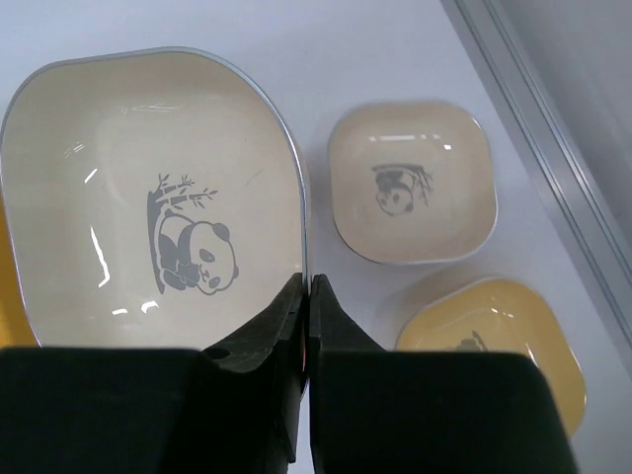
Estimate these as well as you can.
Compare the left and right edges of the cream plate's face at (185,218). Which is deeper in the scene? left
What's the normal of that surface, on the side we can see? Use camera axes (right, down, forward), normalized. [-0.26, 0.15, -0.95]
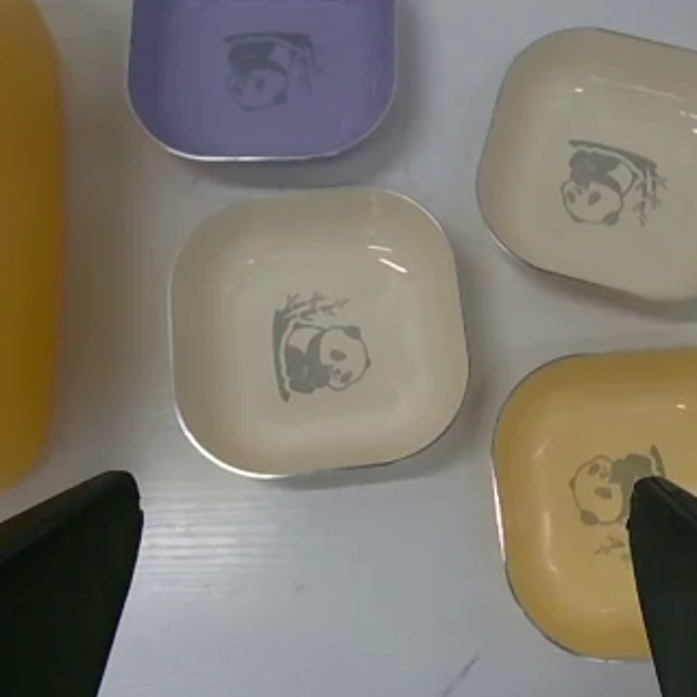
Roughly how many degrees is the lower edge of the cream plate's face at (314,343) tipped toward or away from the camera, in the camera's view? toward by 16°
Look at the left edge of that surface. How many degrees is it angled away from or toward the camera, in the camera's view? away by 6°
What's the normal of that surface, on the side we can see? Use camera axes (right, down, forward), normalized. [-0.07, -0.26, -0.96]
